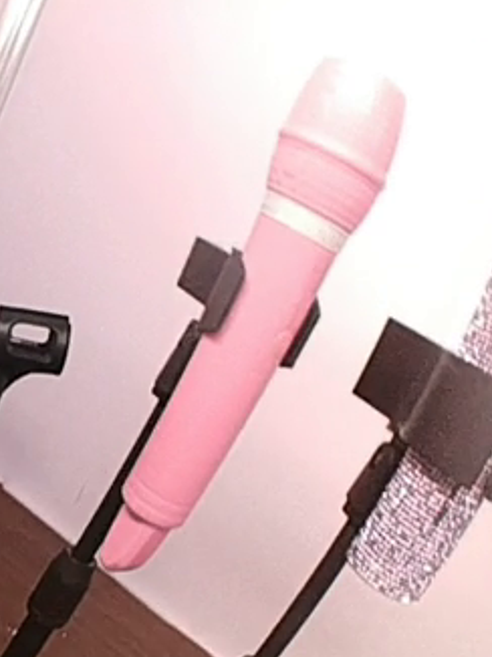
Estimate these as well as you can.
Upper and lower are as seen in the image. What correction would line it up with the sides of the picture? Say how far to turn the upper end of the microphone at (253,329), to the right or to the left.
Turn it left by 27°

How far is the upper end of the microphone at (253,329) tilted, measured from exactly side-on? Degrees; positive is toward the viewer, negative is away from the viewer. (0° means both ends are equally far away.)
11

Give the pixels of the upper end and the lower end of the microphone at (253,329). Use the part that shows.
(368,71) and (113,572)

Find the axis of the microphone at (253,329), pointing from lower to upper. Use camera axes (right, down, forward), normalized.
[0.47, -0.87, -0.17]

